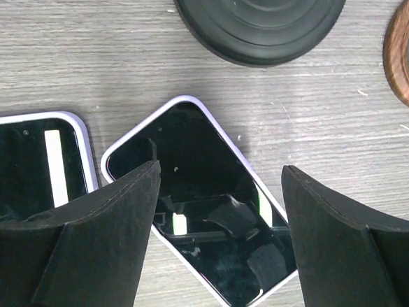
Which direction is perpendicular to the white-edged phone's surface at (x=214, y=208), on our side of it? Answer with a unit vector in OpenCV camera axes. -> [0.10, 0.20, -0.97]
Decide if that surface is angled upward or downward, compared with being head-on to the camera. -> downward
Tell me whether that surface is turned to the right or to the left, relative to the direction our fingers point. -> to the right
